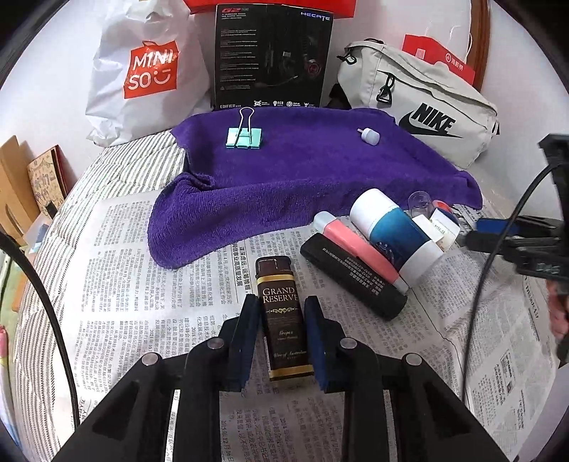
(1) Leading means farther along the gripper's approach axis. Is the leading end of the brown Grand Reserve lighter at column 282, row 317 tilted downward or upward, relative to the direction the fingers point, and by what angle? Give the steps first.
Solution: Ends: upper column 273, row 255; lower column 291, row 378
Axis, lower to upper (right, down, forward): [-0.14, -0.75, 0.64]
Fingers: [-0.03, -0.19, 0.98]
Result: 38 deg up
